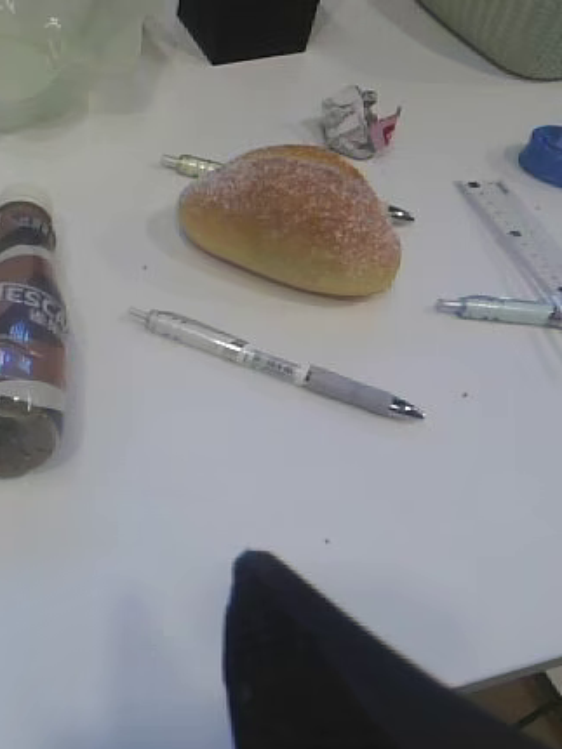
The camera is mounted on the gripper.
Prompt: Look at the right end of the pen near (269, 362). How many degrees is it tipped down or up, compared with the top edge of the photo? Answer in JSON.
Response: {"direction": "down", "degrees": 20}

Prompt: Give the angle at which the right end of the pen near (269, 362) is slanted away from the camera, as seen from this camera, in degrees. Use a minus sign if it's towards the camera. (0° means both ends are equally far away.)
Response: -2

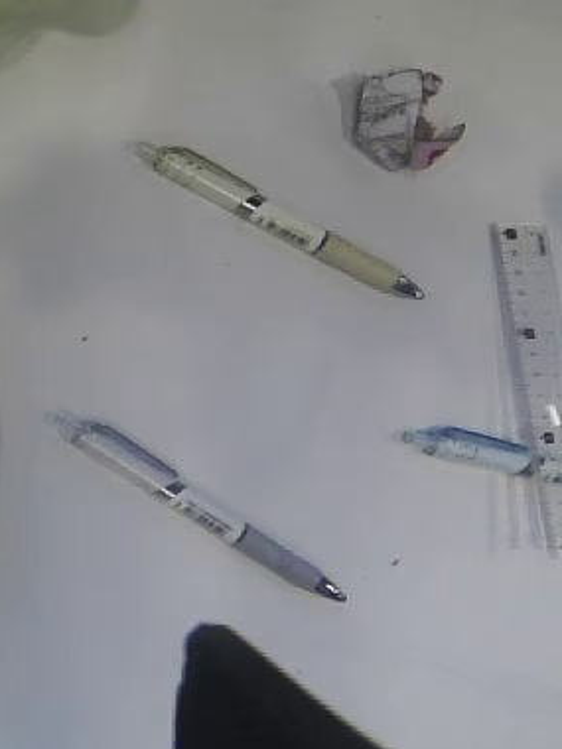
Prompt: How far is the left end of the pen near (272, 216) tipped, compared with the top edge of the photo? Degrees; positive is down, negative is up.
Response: -29

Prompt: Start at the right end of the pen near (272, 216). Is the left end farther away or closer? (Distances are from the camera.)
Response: closer

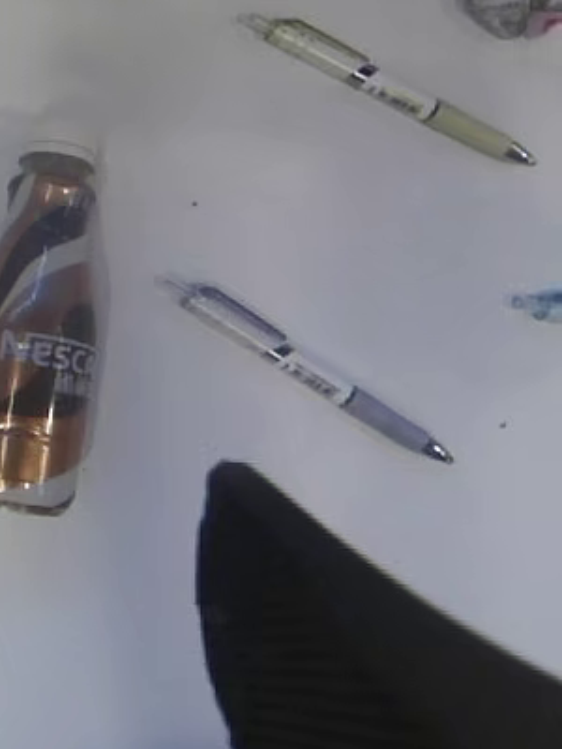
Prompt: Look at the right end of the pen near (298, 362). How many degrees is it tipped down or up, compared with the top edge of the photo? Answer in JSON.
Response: {"direction": "down", "degrees": 34}

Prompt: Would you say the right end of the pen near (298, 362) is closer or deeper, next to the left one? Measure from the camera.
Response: deeper

